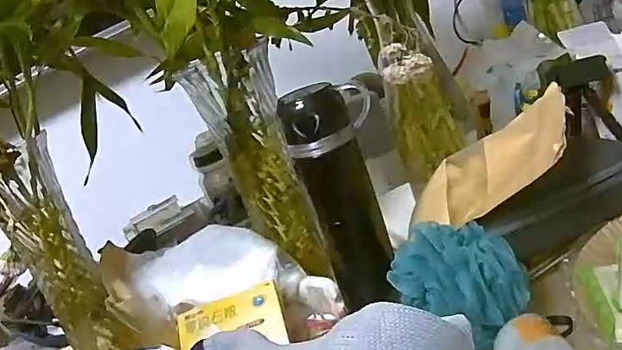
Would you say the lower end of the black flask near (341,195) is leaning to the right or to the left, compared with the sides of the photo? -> to the right
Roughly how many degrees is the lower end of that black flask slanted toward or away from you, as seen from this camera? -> away from me by 21 degrees
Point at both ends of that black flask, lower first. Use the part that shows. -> (377,305) and (306,86)
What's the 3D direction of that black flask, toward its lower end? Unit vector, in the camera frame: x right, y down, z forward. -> [0.31, 0.90, 0.30]
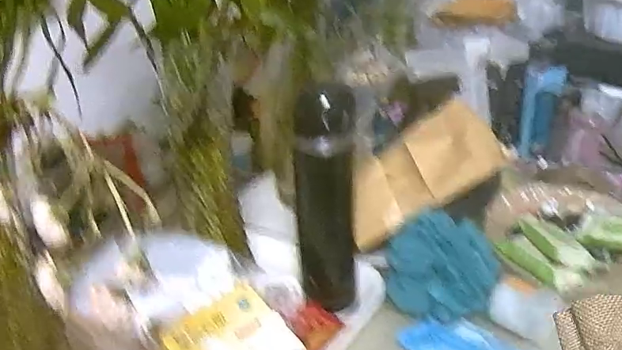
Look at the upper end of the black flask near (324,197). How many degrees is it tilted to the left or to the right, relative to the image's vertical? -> to the left by 2 degrees
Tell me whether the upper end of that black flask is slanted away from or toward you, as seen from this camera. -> toward me
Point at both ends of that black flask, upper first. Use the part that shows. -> (323,83) and (332,311)
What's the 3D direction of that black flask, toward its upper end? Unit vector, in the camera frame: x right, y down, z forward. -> [-0.06, -0.91, -0.41]
